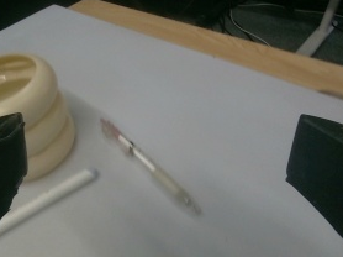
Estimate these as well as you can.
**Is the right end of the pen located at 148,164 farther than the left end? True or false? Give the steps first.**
Ends: right 200,213; left 100,120
Axis, left to right (right, down, forward): x=0.70, y=0.52, z=-0.49
Result: False

